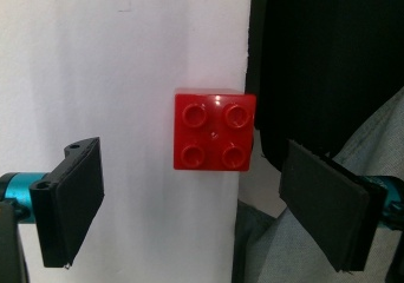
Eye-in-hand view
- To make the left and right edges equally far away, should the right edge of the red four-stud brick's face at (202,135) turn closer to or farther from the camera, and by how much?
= Turn it closer to the camera by 6°
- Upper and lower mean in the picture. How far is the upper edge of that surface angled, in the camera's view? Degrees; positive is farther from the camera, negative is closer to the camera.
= -9
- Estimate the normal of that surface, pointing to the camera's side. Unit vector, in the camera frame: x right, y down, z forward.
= [0.11, 0.18, -0.98]
